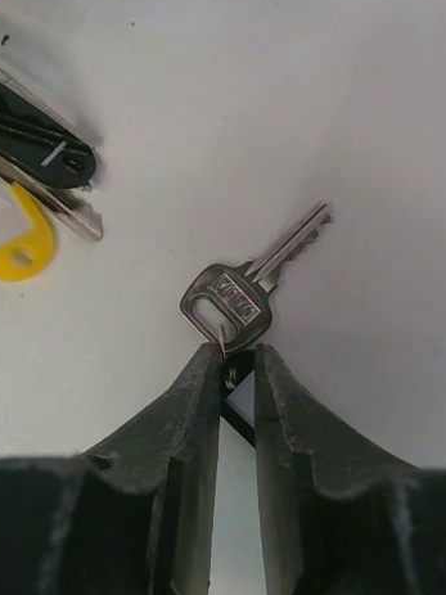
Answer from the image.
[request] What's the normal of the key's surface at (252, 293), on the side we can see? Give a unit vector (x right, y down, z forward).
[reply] [0.00, -0.11, -0.99]
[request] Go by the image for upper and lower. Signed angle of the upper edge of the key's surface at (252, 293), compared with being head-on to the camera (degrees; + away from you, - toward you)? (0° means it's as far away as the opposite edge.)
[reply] 7
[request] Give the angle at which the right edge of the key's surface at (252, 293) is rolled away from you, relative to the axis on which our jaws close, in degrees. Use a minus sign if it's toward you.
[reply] 1
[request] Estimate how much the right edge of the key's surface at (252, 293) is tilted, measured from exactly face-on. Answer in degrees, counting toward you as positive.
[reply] -3
